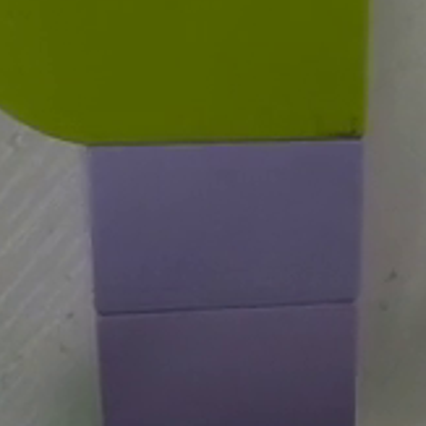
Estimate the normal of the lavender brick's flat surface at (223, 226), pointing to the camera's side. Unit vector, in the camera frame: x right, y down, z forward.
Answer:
x=0.14, y=0.19, z=-0.97
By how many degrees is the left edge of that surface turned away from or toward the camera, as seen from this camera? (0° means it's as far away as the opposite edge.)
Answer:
9 degrees toward the camera
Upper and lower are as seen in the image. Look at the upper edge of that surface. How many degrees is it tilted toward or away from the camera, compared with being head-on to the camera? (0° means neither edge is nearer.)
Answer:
12 degrees toward the camera
